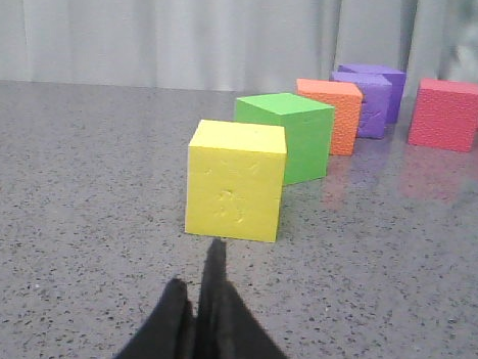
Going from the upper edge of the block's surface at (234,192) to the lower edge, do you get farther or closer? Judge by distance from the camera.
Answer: farther
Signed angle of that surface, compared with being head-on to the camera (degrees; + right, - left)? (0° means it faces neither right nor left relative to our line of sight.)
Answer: -4
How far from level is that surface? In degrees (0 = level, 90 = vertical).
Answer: 89 degrees
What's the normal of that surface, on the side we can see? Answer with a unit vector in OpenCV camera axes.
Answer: x=-0.05, y=0.38, z=-0.92
